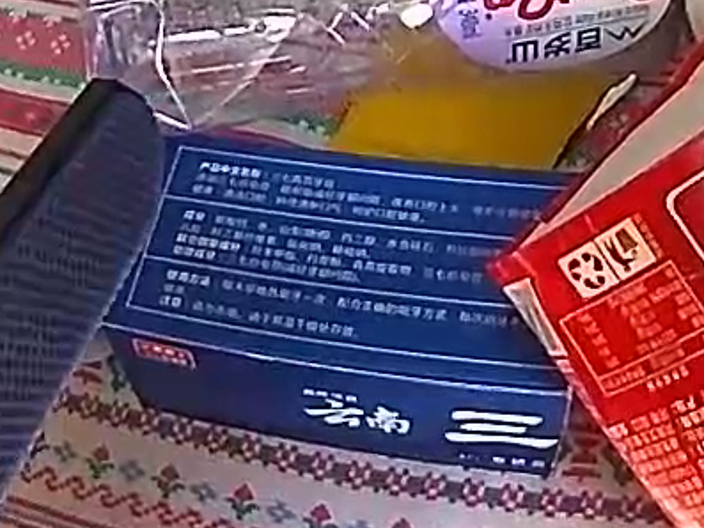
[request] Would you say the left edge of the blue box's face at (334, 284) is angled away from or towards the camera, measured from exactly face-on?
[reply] away from the camera
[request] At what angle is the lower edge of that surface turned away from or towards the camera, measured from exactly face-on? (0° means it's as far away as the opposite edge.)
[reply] towards the camera by 27 degrees
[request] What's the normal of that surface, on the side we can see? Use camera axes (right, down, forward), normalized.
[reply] [-0.14, -0.46, -0.88]
